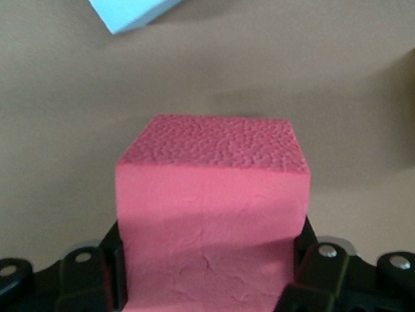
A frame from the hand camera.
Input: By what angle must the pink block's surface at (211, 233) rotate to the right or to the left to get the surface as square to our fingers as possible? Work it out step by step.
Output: Normal (right, down, forward): (-0.08, 0.37, -0.92)
Fingers: (0.07, -0.32, 0.95)
Result: Turn it 1° right.
